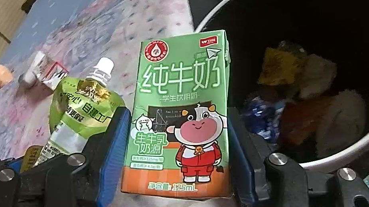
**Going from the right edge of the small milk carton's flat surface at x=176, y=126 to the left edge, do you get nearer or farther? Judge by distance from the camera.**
farther

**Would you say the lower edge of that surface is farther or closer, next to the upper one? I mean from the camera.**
closer

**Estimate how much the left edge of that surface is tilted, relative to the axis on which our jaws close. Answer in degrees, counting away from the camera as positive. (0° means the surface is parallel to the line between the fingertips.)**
16

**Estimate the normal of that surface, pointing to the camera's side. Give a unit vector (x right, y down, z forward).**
x=-0.25, y=-0.37, z=-0.90

